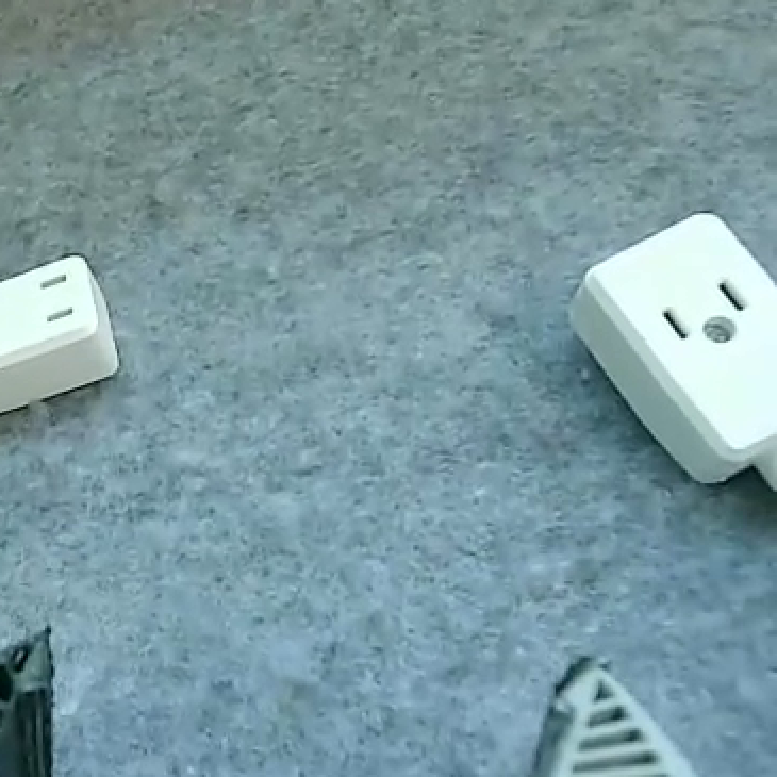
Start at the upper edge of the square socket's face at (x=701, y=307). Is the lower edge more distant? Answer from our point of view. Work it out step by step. Normal (right, down, forward): x=0.02, y=-0.42, z=-0.91
Result: no
